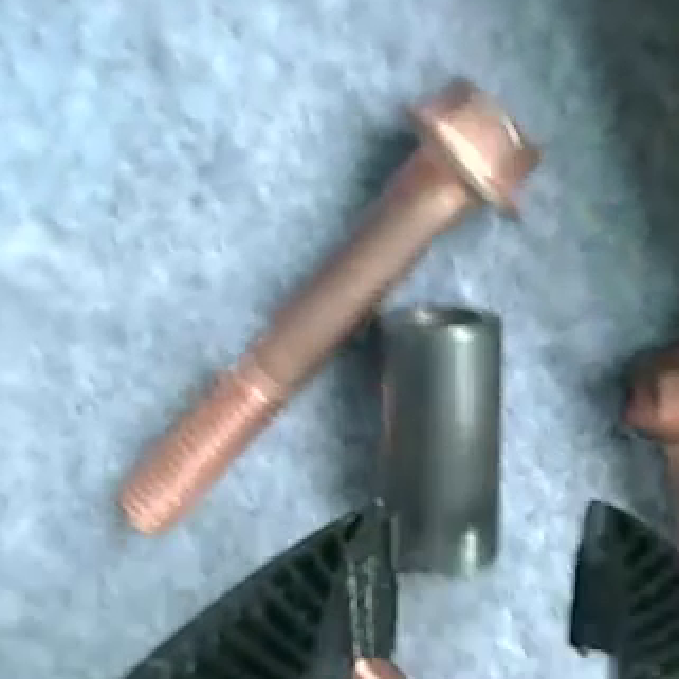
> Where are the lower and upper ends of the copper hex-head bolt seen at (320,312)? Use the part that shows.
(127,521) and (504,112)
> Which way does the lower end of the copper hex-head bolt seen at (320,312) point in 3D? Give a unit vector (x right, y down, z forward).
x=-0.65, y=0.71, z=0.28
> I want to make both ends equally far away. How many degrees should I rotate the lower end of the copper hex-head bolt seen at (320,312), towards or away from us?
Turn it 17 deg towards us.
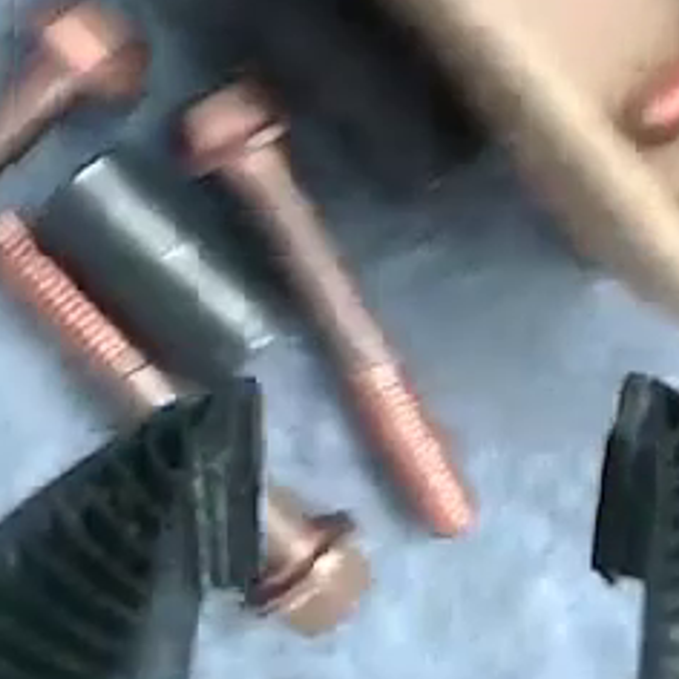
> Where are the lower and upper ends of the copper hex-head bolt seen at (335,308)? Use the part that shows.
(461,532) and (214,92)
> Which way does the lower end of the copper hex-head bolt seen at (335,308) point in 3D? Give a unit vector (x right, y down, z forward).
x=0.47, y=0.83, z=0.30
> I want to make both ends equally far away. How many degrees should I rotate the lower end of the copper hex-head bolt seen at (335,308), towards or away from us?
Turn it 17 deg towards us.
